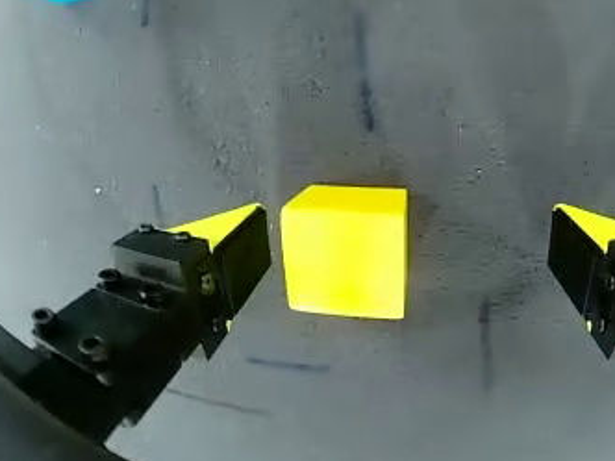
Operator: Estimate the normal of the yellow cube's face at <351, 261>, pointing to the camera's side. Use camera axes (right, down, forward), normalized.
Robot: (-0.25, 0.33, -0.91)
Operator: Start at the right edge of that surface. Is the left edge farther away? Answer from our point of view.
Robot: Yes
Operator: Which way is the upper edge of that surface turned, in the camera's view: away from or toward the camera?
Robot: Toward the camera
